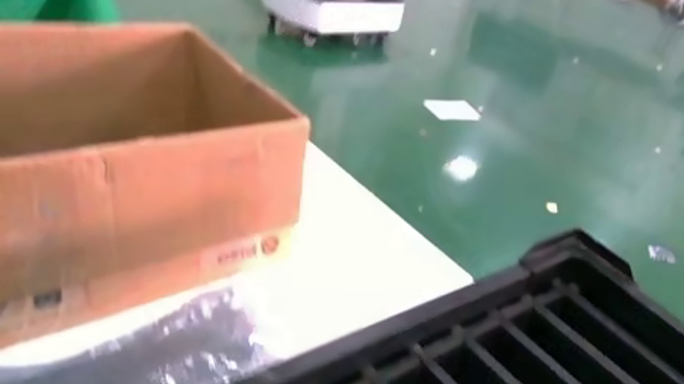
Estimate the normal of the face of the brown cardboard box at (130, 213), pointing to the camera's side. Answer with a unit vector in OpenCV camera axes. x=0.57, y=0.50, z=-0.65
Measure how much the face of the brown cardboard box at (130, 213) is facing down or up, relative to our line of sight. down by 34°
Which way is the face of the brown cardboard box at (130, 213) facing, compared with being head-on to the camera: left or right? right
